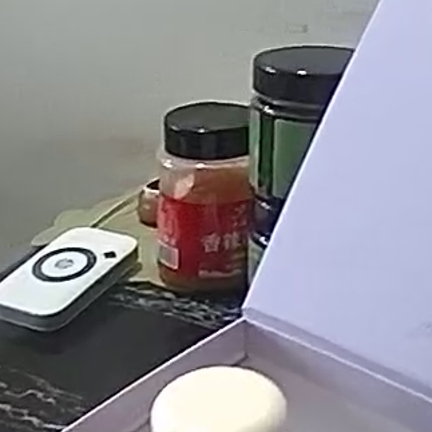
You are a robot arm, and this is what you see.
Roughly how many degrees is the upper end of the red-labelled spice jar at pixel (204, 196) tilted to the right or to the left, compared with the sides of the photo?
Right by 2°.
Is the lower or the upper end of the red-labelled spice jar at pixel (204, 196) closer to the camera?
Upper.
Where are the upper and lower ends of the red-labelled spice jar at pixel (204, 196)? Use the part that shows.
(208, 102) and (203, 290)
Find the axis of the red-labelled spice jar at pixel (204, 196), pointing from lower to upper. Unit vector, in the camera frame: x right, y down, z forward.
x=0.01, y=-0.95, z=-0.32
